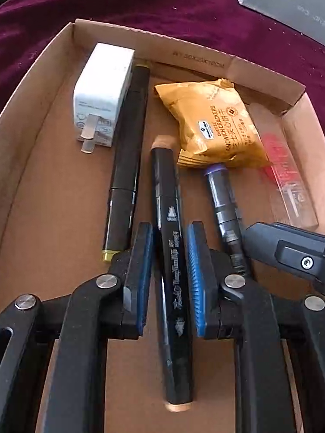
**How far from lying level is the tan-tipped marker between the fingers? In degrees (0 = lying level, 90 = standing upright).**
1 deg.

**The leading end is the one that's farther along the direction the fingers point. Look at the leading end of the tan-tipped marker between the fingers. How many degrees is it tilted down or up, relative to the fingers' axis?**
46 deg up.

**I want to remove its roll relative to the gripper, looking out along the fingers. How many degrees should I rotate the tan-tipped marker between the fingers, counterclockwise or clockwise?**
Turn it 4 deg clockwise.

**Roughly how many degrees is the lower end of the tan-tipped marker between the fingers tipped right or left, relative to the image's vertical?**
4 deg right.

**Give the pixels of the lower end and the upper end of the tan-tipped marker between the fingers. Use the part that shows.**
(180, 406) and (164, 144)

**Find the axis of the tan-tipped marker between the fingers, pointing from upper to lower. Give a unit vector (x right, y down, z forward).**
[0.05, 0.95, -0.30]

